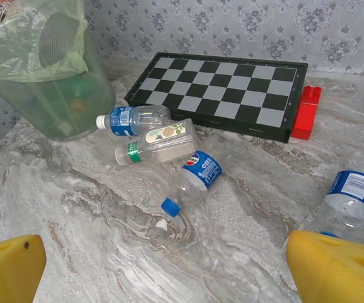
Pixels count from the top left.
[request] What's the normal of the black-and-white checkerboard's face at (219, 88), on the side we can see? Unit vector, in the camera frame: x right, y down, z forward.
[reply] [-0.18, -0.57, -0.80]
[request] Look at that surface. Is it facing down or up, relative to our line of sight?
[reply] up
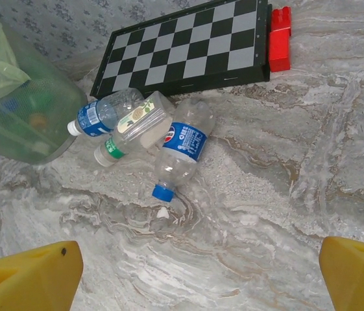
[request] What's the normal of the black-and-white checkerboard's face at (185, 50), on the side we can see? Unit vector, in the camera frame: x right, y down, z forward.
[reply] [-0.45, -0.39, -0.81]
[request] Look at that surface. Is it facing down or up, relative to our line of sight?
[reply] up
